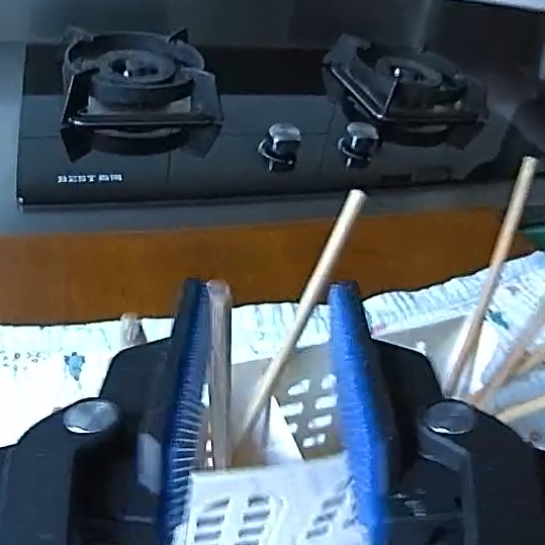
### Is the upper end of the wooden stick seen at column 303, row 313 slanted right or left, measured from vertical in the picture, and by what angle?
right by 26 deg

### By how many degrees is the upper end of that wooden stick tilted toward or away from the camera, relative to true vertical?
away from the camera by 27 deg

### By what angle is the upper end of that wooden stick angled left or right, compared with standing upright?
right by 12 deg

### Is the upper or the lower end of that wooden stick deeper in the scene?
the lower end

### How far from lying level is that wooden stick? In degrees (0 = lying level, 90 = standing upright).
61 deg

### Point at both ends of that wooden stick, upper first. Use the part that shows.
column 360, row 190 and column 243, row 434

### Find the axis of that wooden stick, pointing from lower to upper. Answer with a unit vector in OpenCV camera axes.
(0.41, -0.89, -0.21)

